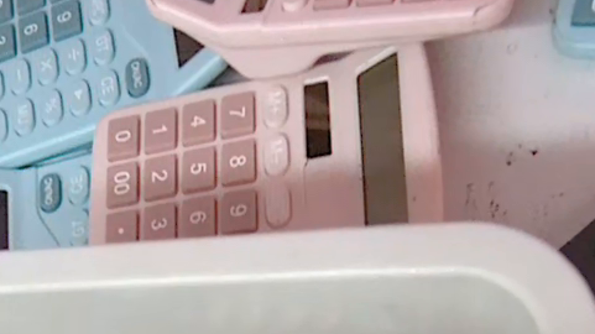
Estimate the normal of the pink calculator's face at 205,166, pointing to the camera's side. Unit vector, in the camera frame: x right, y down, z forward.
x=-0.21, y=-0.56, z=-0.80

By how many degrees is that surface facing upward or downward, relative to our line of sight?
upward by 36°

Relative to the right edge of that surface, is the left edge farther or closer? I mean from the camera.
farther

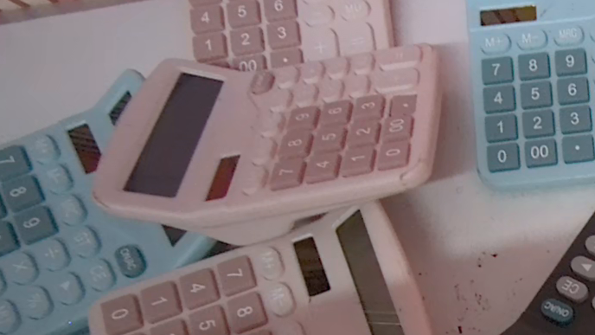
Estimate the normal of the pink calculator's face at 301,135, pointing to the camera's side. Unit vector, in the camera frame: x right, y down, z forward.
x=-0.50, y=-0.73, z=-0.47

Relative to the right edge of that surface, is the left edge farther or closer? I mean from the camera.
farther

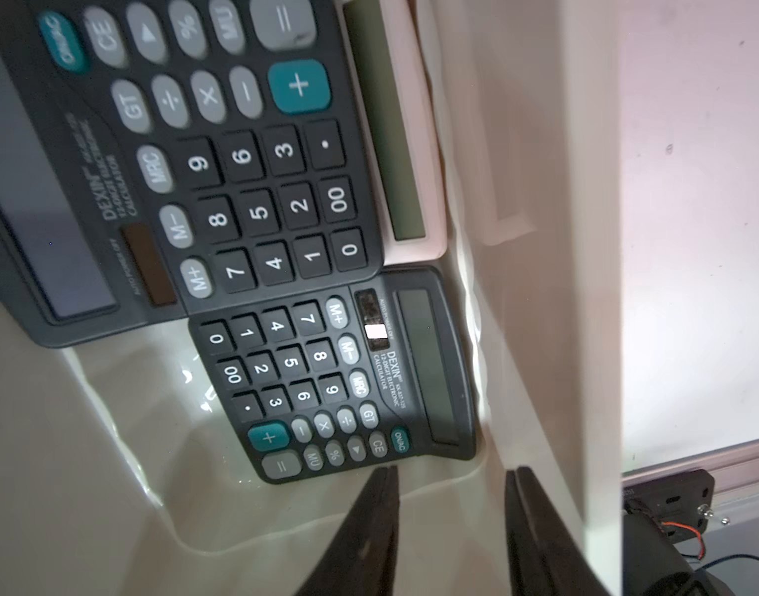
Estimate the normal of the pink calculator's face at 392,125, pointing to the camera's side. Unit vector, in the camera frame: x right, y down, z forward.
x=-0.14, y=0.35, z=-0.93

